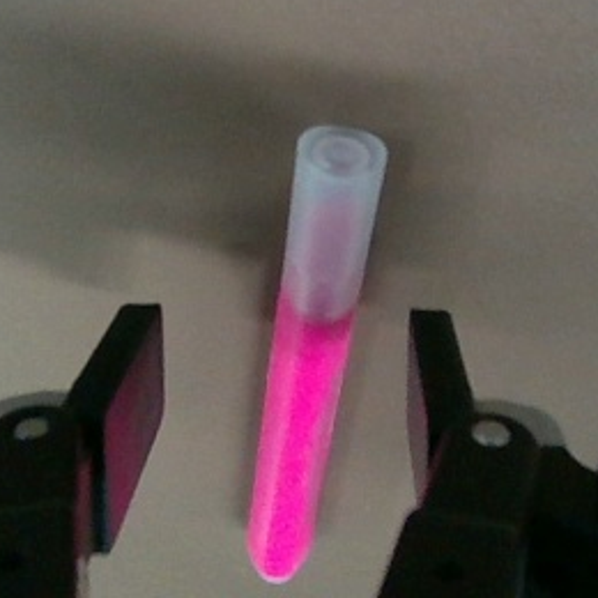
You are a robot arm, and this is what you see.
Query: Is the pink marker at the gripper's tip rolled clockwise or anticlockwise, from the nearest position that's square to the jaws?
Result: Clockwise.
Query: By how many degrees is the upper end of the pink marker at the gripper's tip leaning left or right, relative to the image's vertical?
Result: 9 deg right.
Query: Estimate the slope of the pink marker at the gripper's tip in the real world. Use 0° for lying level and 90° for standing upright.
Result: 2 deg.
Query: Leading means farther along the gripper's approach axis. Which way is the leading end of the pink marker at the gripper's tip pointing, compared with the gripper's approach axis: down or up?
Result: Down.
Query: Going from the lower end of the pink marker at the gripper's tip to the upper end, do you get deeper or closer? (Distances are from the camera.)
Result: Closer.
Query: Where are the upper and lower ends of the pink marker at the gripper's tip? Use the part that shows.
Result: 345,128 and 274,582
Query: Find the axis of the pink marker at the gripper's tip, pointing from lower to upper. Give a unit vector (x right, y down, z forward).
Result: x=0.10, y=-0.68, z=-0.73
